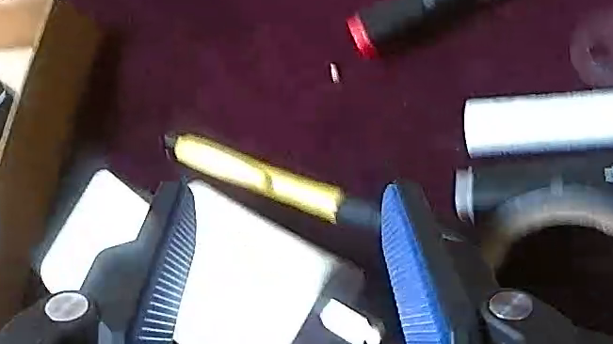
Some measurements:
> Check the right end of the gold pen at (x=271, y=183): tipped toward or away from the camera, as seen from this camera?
Toward
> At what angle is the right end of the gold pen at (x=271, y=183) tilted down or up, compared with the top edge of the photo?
21 deg down
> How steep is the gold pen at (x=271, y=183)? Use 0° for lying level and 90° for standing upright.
3 deg
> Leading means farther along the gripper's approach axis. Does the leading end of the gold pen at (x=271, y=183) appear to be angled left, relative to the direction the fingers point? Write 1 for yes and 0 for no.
1
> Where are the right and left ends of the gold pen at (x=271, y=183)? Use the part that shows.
(x=380, y=222) and (x=164, y=141)
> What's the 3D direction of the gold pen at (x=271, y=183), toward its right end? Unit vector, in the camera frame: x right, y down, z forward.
[0.84, 0.29, -0.45]
